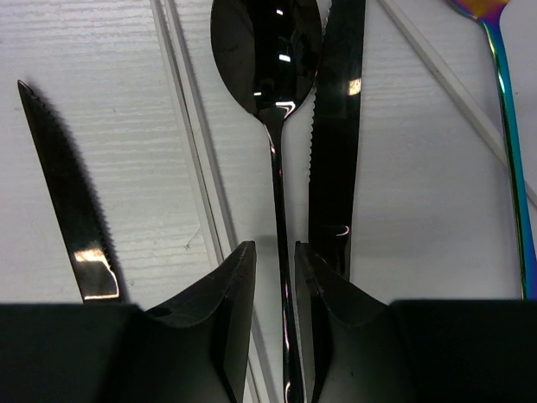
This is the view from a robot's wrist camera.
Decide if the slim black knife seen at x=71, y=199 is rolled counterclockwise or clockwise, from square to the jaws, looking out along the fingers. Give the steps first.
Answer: Ends: upper x=30, y=80; lower x=108, y=306
Axis, lower to upper (right, down, forward): [-0.15, -0.94, -0.31]
Fingers: [0.02, -0.75, 0.66]
Result: CCW
